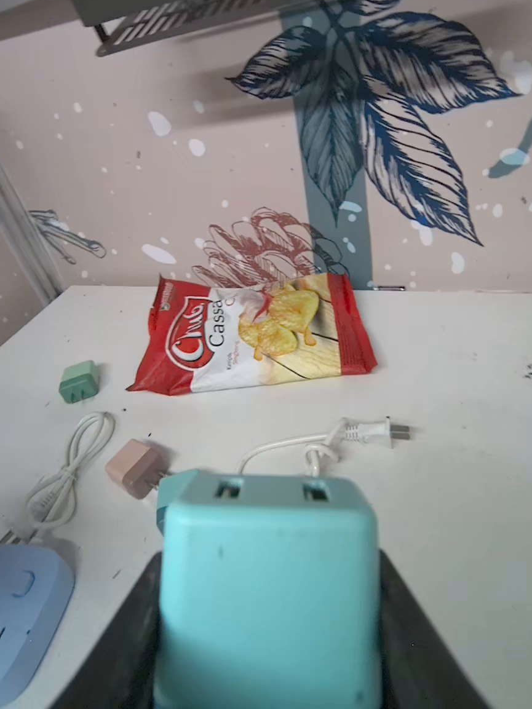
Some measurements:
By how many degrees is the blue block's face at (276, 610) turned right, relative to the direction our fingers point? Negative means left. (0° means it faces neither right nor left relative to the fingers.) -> -2
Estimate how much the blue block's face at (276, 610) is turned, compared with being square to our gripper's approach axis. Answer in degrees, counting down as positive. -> -32
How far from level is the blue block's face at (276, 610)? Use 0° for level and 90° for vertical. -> 48°.
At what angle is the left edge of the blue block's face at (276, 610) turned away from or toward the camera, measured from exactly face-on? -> 0°.
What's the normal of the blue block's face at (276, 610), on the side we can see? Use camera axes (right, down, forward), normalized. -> [-0.02, -0.04, -1.00]
